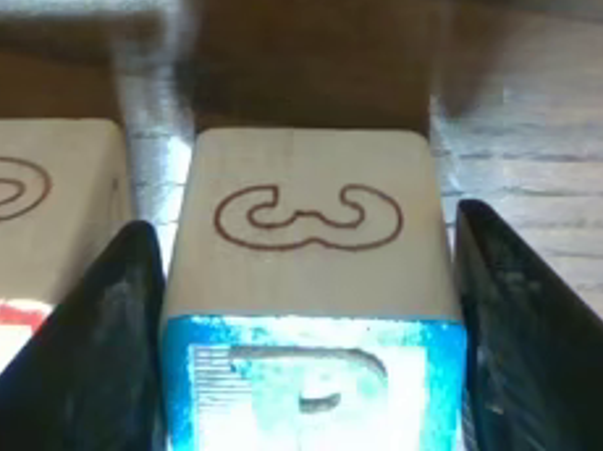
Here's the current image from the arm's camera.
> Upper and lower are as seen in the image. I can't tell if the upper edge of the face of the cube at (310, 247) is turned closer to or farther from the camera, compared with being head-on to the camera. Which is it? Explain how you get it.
Normal (right, down, forward): x=0.02, y=-0.74, z=-0.67
Result: farther from the camera
